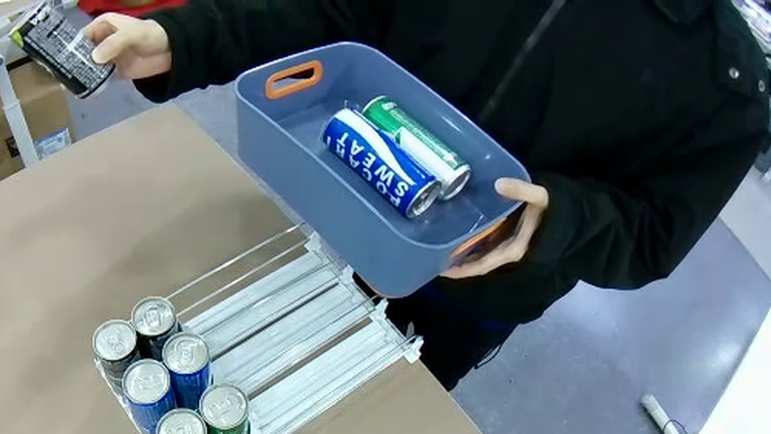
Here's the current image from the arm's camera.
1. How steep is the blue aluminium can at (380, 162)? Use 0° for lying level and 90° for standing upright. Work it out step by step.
Ends: right (429, 206); left (330, 119)
Axis, left to right (right, down, forward): x=0.68, y=0.66, z=-0.32
Up: x=0.23, y=-0.65, z=-0.73
Result: 2 degrees
